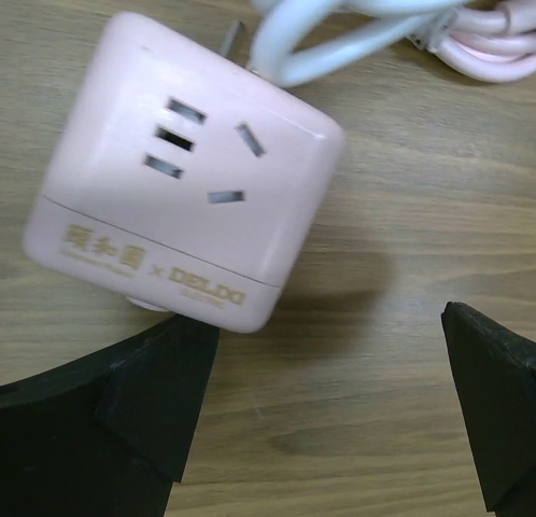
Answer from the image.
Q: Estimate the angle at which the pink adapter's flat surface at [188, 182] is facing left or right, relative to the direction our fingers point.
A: 16° right
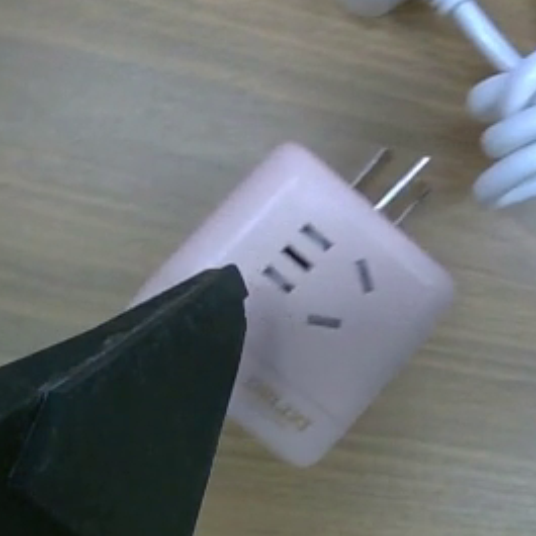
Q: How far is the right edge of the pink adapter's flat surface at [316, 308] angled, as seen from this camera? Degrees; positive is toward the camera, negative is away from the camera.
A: -3
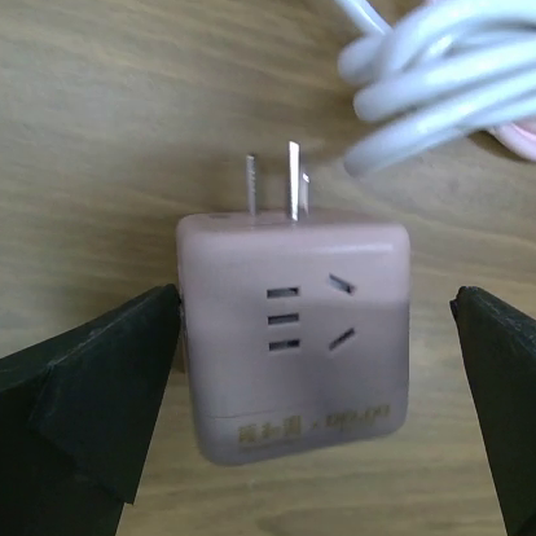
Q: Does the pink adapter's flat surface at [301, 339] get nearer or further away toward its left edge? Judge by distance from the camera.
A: Nearer
